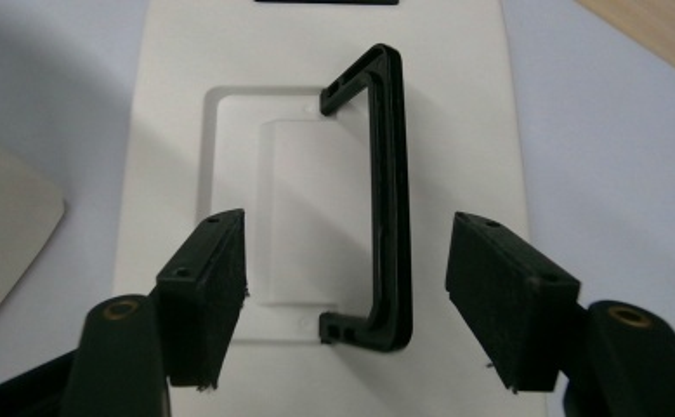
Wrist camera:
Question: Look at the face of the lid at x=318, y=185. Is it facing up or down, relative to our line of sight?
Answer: Up.

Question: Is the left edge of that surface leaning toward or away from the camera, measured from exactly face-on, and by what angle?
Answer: 3° toward the camera.

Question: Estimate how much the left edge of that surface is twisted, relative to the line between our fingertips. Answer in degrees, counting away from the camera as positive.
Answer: -1

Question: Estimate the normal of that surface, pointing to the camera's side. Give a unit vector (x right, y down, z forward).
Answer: (0.09, -0.21, -0.97)

